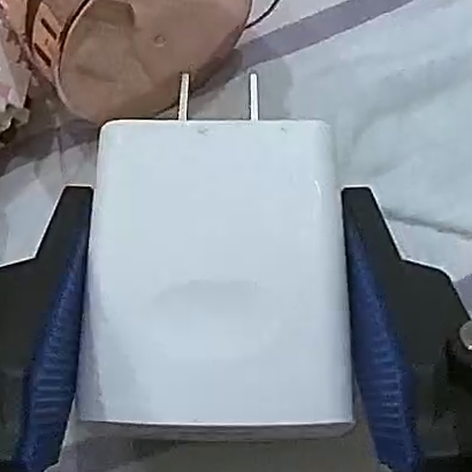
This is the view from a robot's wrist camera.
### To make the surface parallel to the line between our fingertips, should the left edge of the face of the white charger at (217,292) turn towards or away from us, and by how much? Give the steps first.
Normal (right, down, forward): (-0.02, -0.36, -0.93)
Line between the fingertips: (1.00, 0.00, 0.04)
Result: Turn it towards us by 3 degrees.

